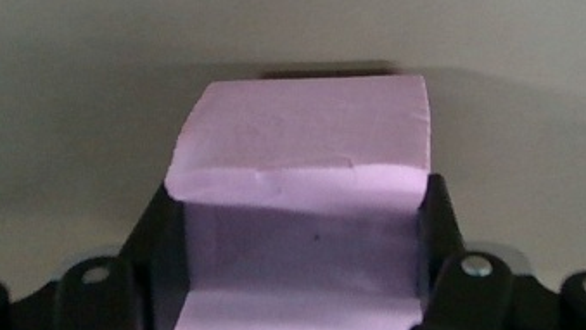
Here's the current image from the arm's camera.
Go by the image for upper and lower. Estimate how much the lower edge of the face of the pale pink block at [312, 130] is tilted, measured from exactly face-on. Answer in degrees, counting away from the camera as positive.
-67
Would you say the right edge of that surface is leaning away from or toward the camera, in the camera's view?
toward the camera
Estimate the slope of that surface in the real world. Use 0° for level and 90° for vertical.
90°
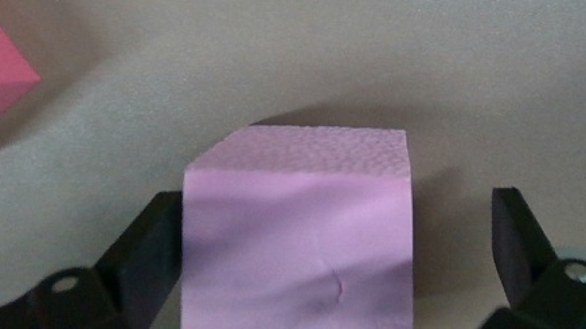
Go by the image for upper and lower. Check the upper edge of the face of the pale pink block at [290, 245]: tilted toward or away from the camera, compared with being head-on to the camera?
toward the camera
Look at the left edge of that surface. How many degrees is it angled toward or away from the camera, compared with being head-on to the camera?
10° away from the camera
